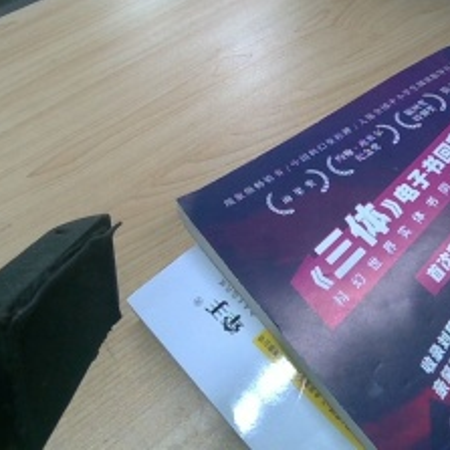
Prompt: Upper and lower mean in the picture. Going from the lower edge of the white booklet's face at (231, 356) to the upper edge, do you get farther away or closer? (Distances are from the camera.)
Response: Farther away

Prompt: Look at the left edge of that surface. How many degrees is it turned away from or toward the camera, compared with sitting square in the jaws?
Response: 5° away from the camera

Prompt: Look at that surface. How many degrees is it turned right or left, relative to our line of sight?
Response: 9° left

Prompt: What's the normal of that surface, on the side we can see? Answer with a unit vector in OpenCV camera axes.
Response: x=-0.16, y=-0.53, z=-0.83

